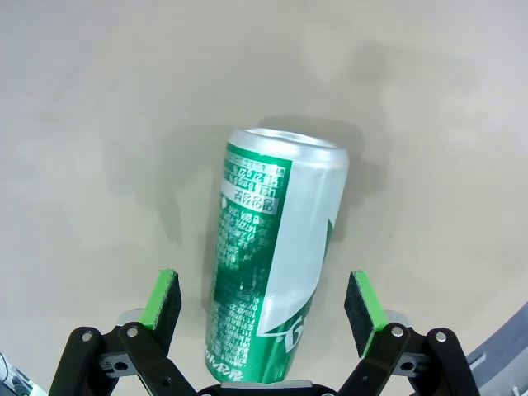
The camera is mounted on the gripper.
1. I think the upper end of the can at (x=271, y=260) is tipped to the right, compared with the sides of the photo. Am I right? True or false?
True.
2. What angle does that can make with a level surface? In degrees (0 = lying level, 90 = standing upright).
1°.
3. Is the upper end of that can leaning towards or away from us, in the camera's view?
Towards.
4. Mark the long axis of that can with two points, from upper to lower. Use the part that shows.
(x=298, y=133) and (x=241, y=386)
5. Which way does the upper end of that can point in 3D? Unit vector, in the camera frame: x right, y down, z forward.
[0.18, -0.94, -0.28]
